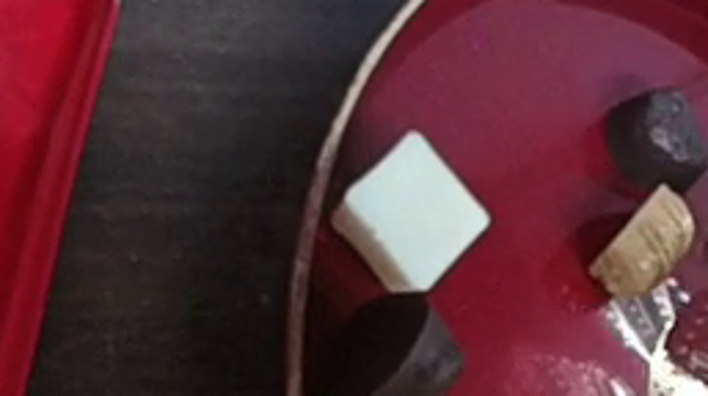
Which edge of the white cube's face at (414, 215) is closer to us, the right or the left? left
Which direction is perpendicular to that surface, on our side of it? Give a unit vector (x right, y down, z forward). (0.44, -0.32, -0.84)
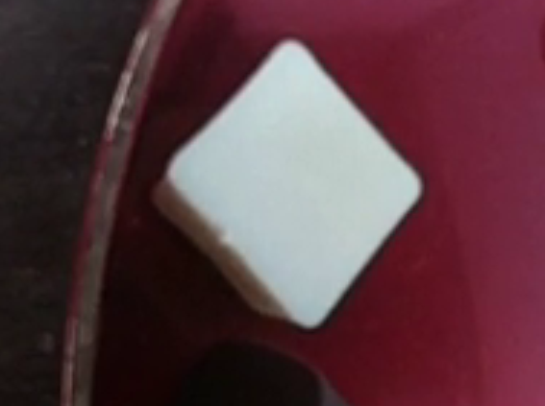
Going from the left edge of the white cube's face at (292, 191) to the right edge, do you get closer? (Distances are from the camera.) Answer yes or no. no
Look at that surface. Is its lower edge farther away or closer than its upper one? closer
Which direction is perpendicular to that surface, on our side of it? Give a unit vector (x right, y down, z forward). (0.46, -0.18, -0.87)
